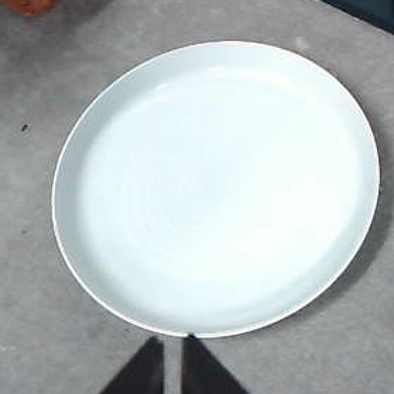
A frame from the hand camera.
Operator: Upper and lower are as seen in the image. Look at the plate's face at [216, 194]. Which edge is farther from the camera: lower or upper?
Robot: The upper edge
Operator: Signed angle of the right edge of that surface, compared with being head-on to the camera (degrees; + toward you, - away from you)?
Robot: 11
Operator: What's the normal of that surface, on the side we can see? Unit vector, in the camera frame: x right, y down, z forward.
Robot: [-0.20, -0.42, -0.88]
